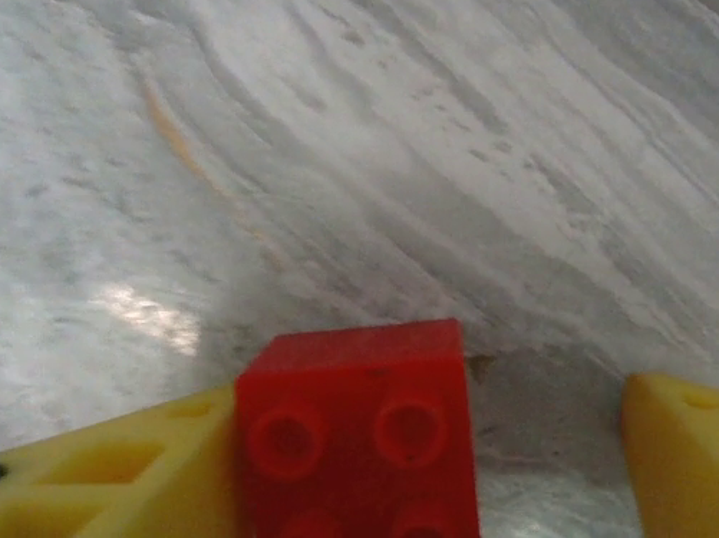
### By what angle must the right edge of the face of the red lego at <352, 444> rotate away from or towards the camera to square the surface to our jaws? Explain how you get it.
Normal (right, down, forward): [-0.16, 0.13, -0.98]
Line between the fingertips: [0.99, -0.01, -0.15]
Result: Turn it away from the camera by 1 deg.

